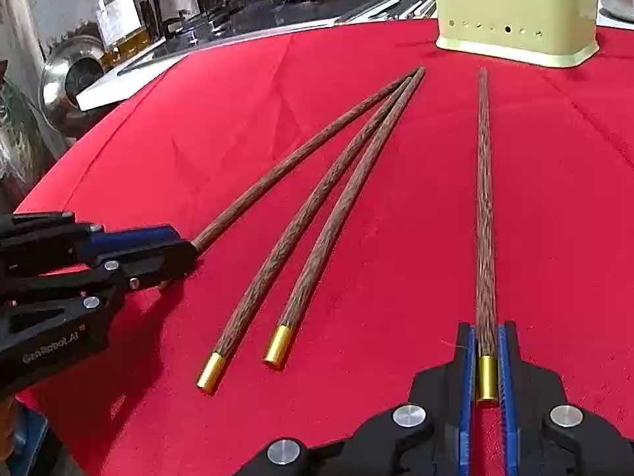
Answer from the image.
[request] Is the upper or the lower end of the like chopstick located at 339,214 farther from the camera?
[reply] The upper end
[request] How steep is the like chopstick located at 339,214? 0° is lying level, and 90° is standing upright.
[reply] 1 degree
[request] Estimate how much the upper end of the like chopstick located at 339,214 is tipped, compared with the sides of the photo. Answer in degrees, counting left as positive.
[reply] -27
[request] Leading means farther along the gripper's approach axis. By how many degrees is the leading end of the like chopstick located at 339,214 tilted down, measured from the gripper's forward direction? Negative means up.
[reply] -30
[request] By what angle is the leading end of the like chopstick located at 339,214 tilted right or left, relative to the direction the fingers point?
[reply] Right by 7 degrees
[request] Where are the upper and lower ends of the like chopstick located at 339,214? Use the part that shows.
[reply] 423,68 and 270,367
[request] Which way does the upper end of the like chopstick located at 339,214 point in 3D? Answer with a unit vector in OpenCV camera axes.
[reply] (0.38, -0.71, 0.60)
